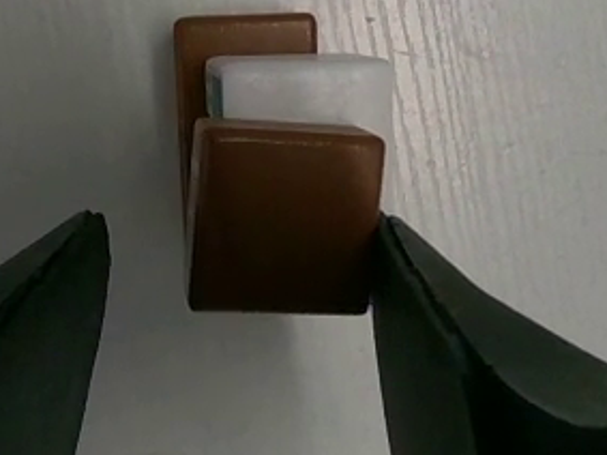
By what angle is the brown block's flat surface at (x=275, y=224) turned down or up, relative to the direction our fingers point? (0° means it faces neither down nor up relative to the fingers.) Up by 35°.
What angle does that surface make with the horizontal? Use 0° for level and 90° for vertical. 9°.
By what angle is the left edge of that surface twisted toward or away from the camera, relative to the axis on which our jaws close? 0°.
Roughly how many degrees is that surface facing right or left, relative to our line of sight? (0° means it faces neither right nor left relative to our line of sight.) 0°.
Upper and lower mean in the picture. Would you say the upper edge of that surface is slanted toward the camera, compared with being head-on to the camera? Yes.
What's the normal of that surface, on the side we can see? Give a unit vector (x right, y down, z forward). x=0.02, y=0.36, z=-0.93
